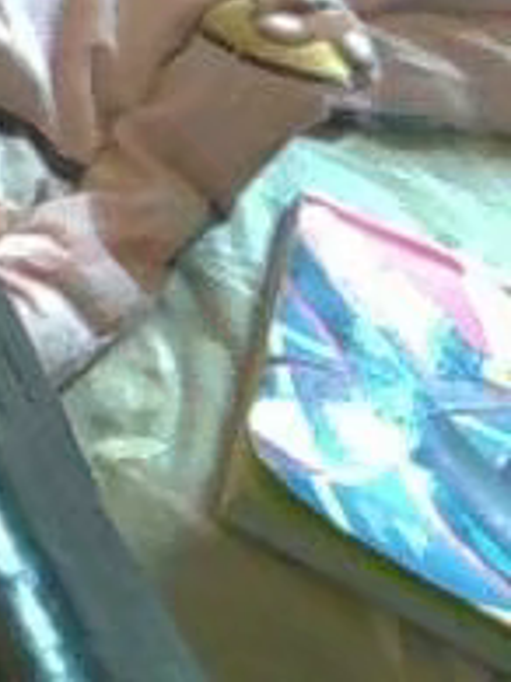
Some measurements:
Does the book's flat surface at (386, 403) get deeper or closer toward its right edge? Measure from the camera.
Deeper

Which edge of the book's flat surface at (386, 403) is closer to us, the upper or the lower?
The lower edge

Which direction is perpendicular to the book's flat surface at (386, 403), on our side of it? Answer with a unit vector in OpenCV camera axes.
[0.42, -0.61, -0.67]

